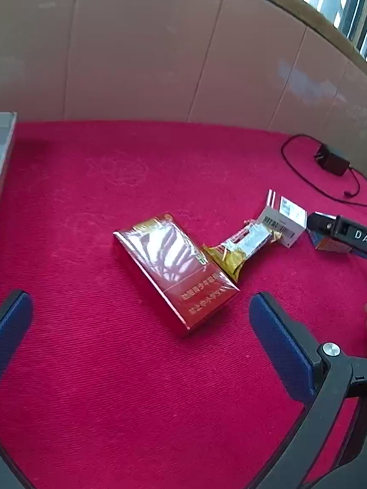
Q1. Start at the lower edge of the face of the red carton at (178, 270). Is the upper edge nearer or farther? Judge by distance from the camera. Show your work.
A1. Normal (right, down, forward): (0.28, -0.58, -0.76)
Result: Farther.

